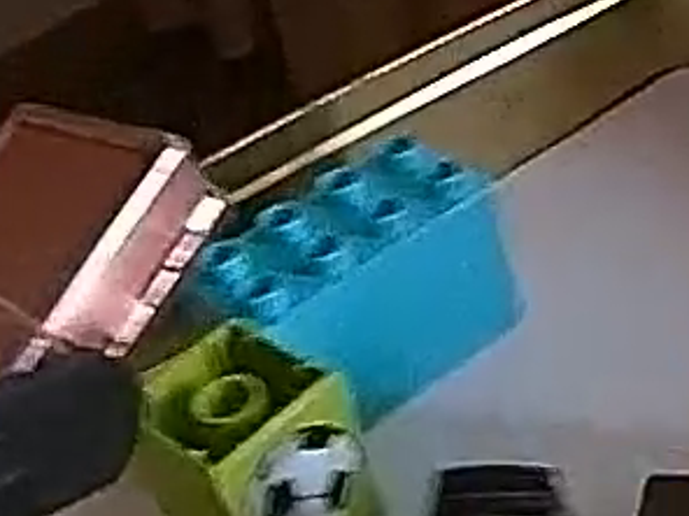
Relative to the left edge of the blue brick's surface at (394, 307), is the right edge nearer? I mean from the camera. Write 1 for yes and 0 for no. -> 0
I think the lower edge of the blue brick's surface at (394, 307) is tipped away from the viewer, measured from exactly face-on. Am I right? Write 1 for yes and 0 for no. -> 1
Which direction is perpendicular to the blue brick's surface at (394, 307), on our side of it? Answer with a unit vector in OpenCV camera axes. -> [0.56, 0.35, -0.75]
